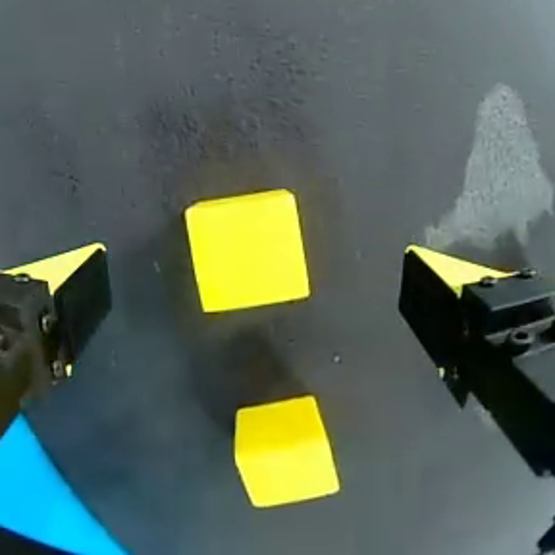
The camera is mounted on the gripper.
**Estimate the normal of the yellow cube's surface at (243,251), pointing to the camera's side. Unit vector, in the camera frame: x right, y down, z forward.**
x=0.09, y=0.26, z=-0.96

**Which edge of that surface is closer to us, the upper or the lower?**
The upper edge

